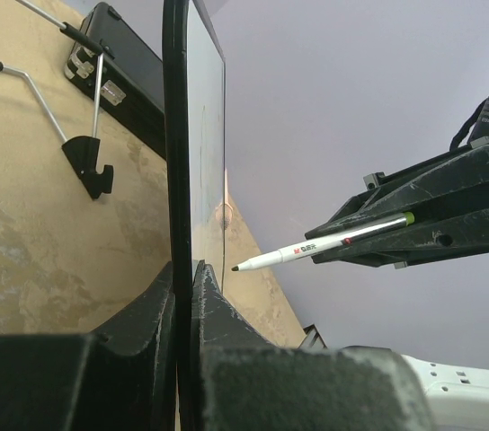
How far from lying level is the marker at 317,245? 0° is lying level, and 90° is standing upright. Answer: 57°
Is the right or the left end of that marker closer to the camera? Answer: the left end
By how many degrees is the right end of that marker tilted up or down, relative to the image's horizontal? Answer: 16° up
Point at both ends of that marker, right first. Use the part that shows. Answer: 414,217 and 232,270
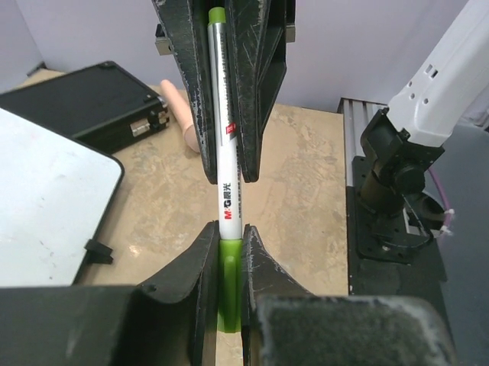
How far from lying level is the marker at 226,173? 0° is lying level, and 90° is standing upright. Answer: 40°
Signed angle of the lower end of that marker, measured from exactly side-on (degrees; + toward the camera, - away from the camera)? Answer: 7
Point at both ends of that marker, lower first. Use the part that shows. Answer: 235,332 and 217,7
